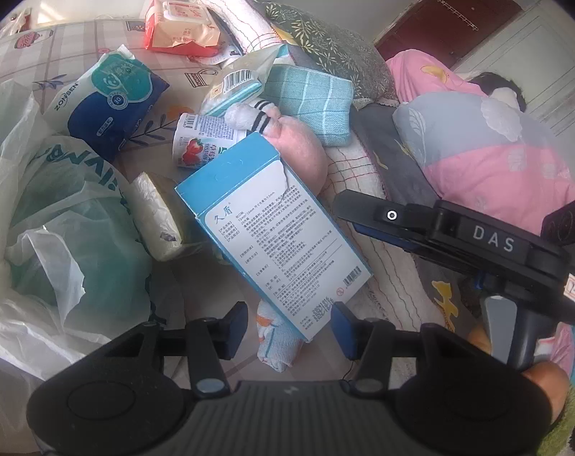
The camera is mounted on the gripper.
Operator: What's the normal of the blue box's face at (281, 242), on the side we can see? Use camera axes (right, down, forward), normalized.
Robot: x=0.34, y=-0.12, z=-0.93
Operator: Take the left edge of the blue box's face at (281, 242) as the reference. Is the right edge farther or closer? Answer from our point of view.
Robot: Farther.
